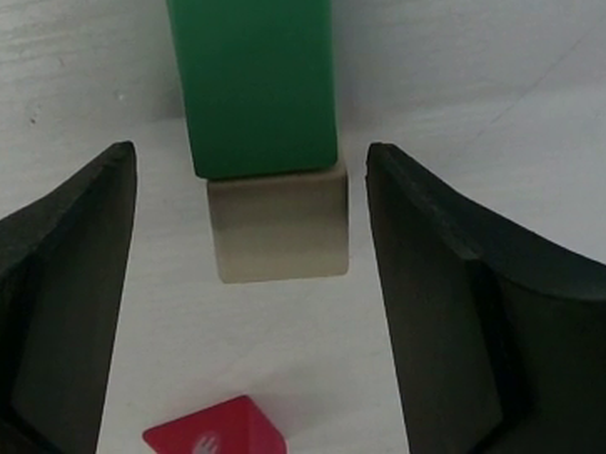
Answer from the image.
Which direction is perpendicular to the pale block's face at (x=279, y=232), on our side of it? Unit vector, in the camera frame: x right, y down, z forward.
(0.07, 0.67, -0.74)
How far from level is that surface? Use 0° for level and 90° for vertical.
1 degree
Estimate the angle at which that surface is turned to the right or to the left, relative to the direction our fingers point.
Right by 1 degree
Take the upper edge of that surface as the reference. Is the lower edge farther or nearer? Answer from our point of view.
Farther
